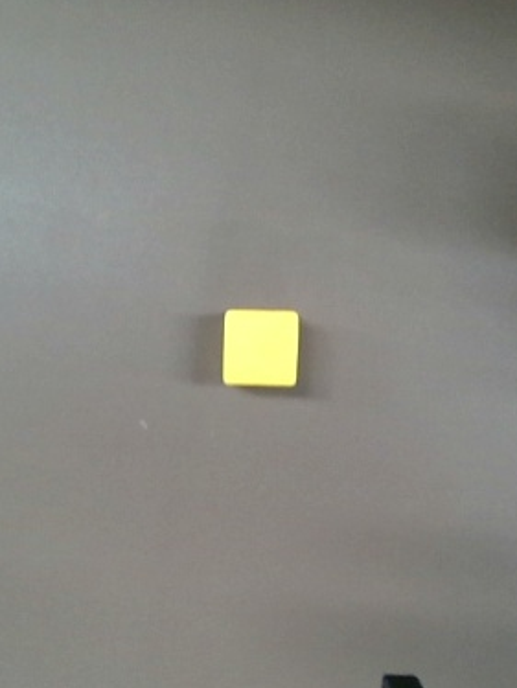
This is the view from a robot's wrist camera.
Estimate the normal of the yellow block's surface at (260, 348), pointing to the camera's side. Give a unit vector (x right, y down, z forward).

[0.03, -0.03, -1.00]

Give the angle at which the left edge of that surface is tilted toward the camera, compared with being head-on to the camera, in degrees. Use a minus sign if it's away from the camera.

2

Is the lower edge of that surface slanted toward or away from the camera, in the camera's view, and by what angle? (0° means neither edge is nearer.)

toward by 1°

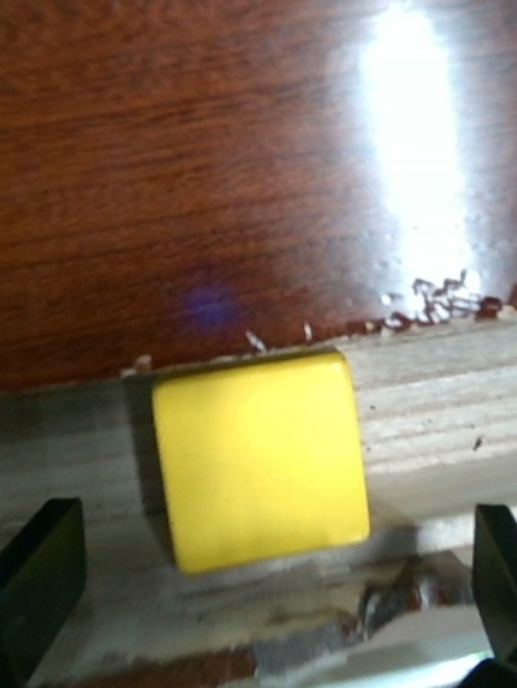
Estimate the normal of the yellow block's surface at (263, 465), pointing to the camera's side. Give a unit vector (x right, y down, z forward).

[0.02, 0.10, -0.99]

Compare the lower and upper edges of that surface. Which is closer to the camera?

upper

